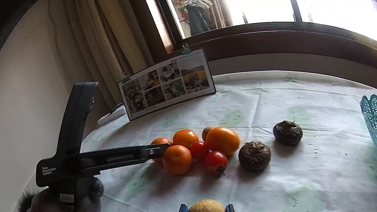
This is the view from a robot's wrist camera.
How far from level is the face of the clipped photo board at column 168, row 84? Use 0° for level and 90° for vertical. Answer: 72 degrees
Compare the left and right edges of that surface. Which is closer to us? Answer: right
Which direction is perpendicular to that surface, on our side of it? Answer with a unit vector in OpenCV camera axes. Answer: [-0.19, 0.09, -0.98]
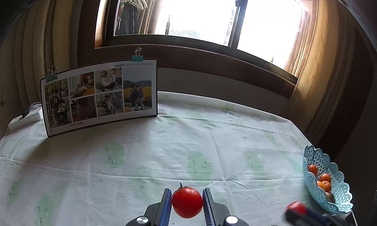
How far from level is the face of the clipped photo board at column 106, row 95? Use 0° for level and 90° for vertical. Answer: 72 degrees
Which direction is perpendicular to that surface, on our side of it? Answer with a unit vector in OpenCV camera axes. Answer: [0.47, 0.18, -0.86]
